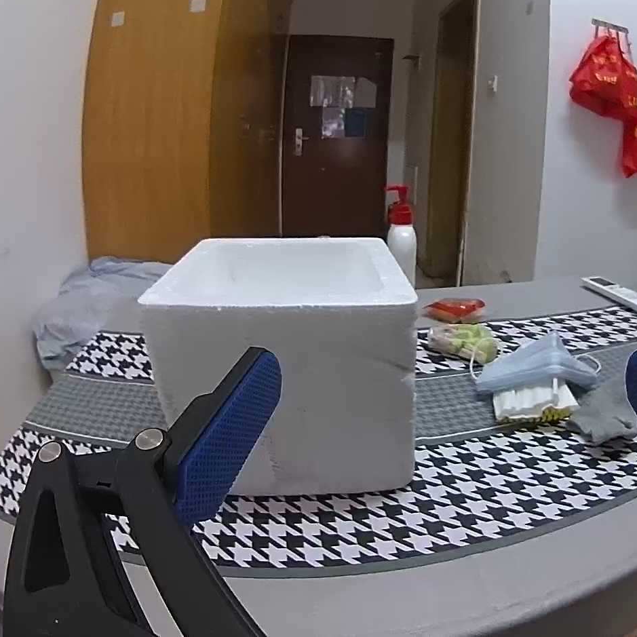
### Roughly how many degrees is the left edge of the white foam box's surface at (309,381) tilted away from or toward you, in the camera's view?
0°

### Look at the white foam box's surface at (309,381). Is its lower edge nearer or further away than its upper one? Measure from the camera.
Further away

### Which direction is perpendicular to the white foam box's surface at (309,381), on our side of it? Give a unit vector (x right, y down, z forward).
x=0.01, y=0.40, z=-0.91

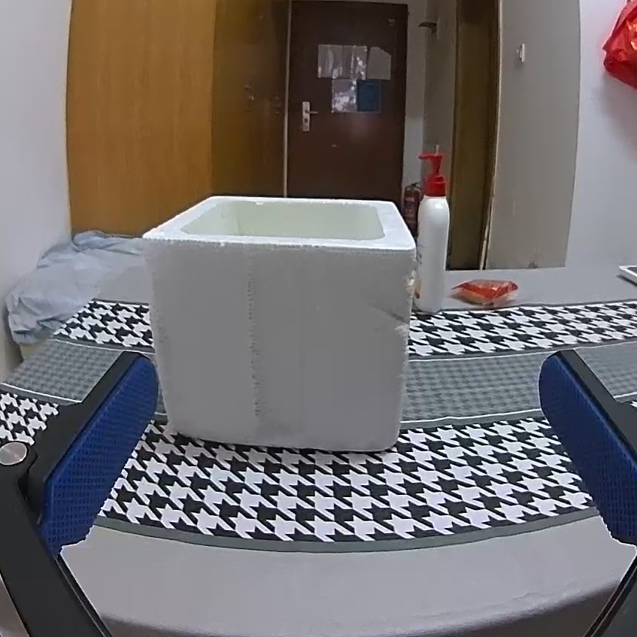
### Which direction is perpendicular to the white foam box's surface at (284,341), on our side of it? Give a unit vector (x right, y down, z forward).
x=-0.06, y=0.41, z=-0.91

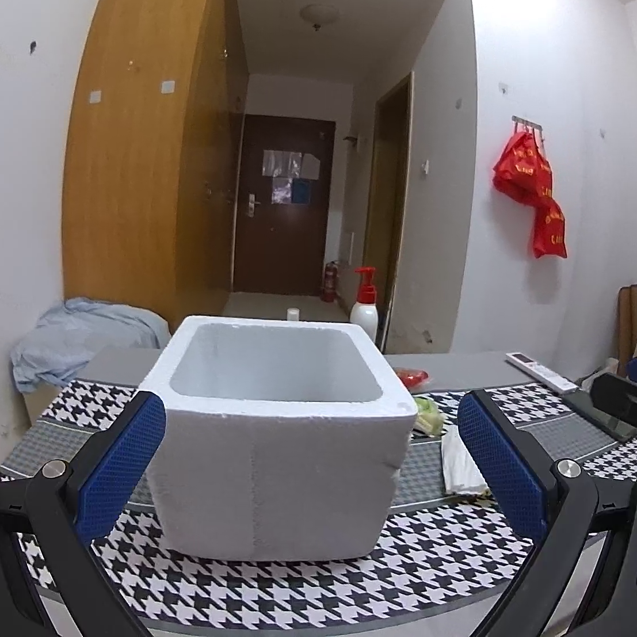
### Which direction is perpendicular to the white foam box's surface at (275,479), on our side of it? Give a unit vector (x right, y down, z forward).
x=0.14, y=0.32, z=-0.94

